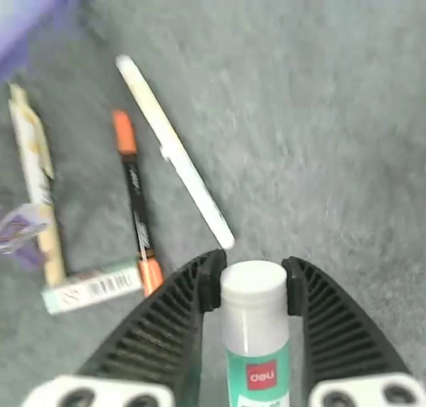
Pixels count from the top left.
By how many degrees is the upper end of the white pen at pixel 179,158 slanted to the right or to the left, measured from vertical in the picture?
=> 29° to the left
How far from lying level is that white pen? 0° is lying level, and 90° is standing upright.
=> 2°
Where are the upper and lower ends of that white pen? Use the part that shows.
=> 121,54 and 230,249
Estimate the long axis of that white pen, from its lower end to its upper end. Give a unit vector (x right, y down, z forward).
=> (-0.48, -0.88, -0.05)
